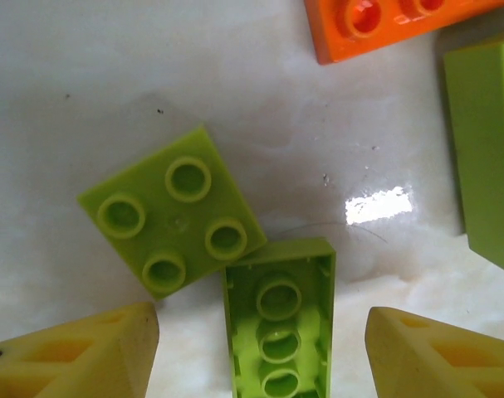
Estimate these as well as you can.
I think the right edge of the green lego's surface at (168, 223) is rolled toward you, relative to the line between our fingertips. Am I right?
No.
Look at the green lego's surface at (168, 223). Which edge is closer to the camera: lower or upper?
The upper edge.
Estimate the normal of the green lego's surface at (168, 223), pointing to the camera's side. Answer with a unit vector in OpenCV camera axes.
x=0.12, y=0.26, z=-0.96
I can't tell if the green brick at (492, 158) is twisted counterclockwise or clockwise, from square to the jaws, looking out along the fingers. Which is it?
Counterclockwise.
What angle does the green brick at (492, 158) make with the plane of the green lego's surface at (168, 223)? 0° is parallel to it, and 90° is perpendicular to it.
1°.
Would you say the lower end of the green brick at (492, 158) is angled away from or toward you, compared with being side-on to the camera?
Away from me.
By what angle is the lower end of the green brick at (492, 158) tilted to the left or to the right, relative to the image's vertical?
To the right by 5°.
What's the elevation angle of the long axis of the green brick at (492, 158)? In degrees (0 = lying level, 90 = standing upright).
1°.
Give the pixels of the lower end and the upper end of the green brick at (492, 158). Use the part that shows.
(501, 274) and (482, 38)
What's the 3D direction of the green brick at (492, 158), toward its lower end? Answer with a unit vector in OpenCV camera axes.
x=0.32, y=0.89, z=0.31
